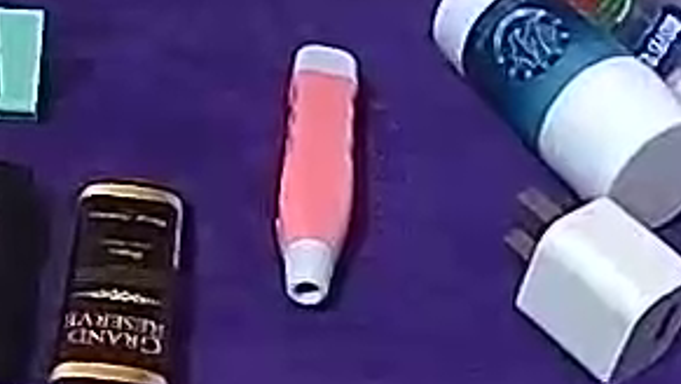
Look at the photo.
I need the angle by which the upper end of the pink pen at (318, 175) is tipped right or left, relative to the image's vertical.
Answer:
Right by 4°.
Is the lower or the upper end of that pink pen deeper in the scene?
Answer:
The upper end.
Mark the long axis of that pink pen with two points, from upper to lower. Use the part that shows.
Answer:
(327, 44) and (307, 307)
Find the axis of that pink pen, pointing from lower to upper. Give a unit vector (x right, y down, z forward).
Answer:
x=0.05, y=-0.66, z=0.75
